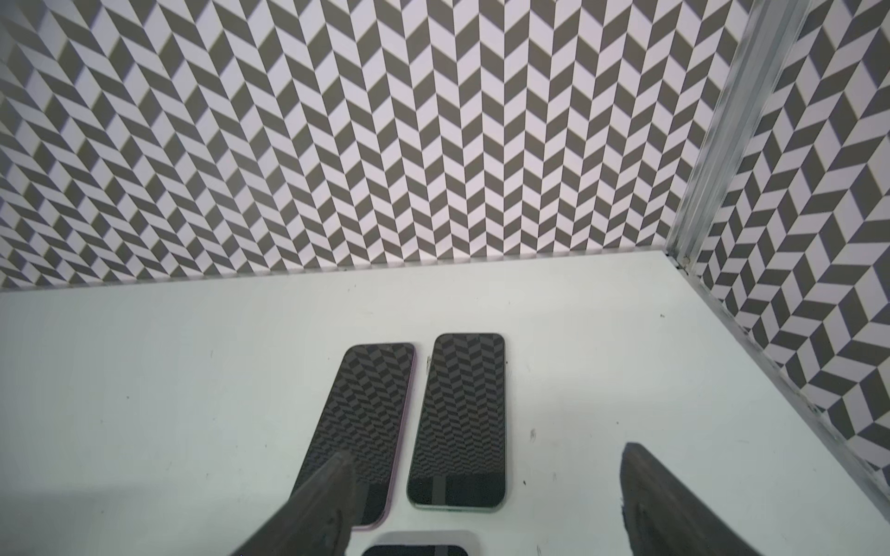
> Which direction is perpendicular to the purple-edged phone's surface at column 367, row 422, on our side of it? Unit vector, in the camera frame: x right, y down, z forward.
[-0.11, -0.77, -0.62]
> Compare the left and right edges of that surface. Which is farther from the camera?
Left.
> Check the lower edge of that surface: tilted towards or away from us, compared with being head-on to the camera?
Towards.
